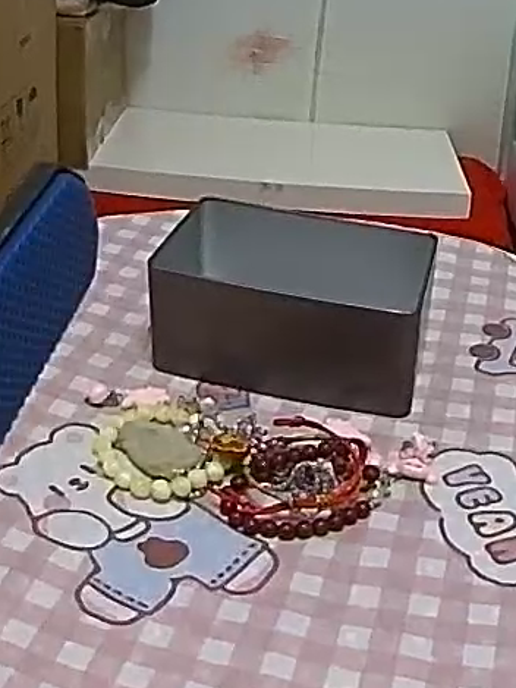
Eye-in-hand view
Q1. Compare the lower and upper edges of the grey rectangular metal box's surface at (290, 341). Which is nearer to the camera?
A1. upper

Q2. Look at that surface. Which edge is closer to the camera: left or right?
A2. right

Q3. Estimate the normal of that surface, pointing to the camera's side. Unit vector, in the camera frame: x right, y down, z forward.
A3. (-0.27, 0.52, -0.81)

